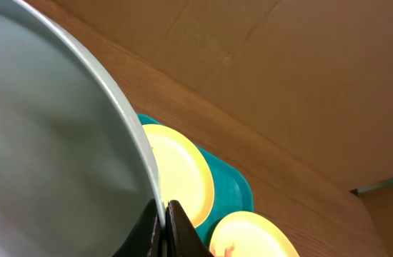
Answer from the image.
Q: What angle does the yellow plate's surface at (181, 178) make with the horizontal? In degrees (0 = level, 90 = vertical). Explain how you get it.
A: Normal (right, down, forward): [0.60, -0.53, -0.59]
Up: [0.60, -0.55, -0.58]
Result: 1 degree.
